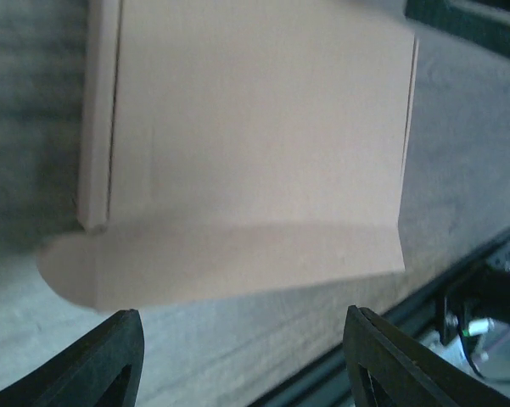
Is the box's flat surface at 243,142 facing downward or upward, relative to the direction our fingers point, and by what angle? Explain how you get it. Normal (right, down, forward): x=0.61, y=0.06, z=-0.79
Fingers: x=-0.03, y=-0.41, z=0.91
Result: 20 deg upward.
